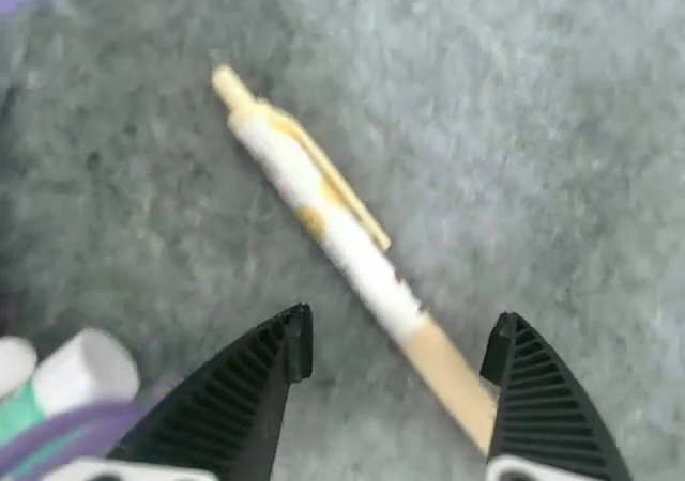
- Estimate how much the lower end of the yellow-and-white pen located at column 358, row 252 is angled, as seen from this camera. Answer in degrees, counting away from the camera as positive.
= 7
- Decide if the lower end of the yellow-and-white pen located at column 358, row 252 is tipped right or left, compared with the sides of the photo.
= Right
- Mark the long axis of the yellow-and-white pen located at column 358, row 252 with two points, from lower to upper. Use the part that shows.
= column 497, row 444 and column 222, row 65
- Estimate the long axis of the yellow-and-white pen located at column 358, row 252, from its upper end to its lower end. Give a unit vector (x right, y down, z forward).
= [0.59, 0.81, 0.06]
